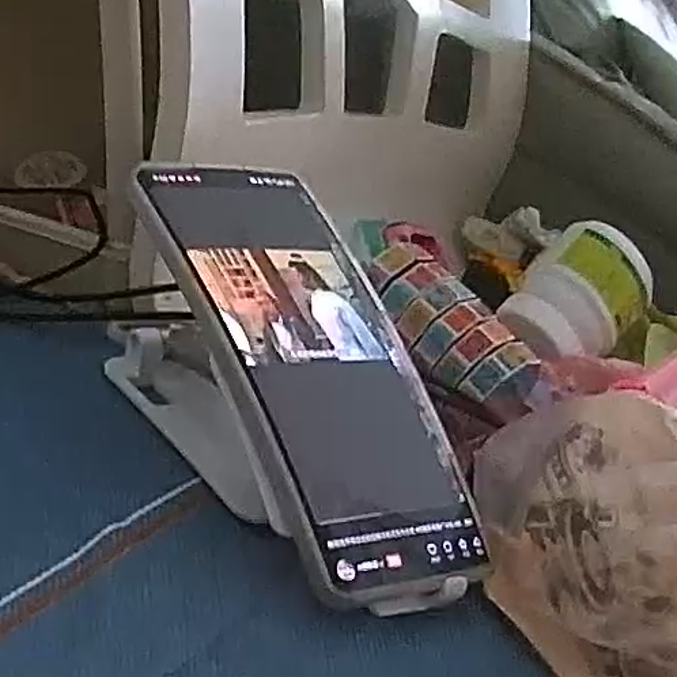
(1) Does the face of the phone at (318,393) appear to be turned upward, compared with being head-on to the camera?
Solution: yes
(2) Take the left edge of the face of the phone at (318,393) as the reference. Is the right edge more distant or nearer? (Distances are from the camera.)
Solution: more distant
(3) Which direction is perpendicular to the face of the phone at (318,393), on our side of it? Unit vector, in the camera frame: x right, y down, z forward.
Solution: [0.51, -0.52, -0.69]
